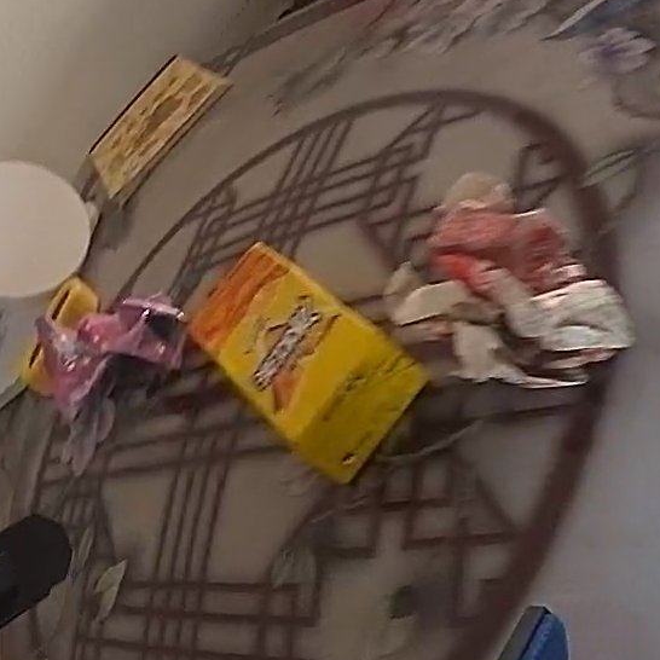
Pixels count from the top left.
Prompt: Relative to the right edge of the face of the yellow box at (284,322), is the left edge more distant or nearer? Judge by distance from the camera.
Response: more distant

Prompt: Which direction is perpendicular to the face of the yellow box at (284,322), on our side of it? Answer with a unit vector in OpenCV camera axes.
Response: [-0.62, -0.55, -0.56]

